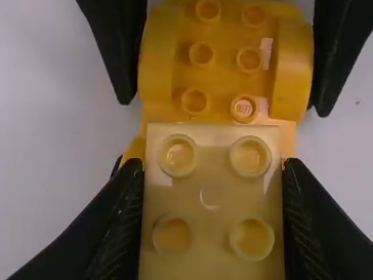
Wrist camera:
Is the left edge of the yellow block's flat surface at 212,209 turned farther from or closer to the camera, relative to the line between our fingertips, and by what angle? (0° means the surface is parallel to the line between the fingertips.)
1 deg closer
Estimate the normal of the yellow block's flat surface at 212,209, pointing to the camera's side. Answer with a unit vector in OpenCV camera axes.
(-0.04, -0.12, -0.99)
